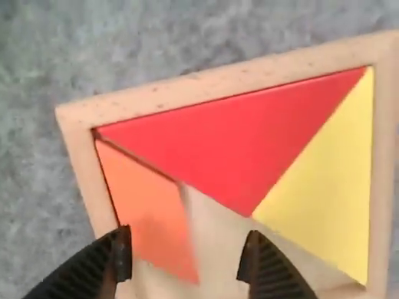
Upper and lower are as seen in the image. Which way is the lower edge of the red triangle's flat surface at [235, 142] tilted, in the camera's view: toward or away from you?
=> away
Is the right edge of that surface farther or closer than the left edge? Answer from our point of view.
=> farther
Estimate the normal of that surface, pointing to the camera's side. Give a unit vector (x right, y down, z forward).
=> [0.24, 0.26, -0.93]
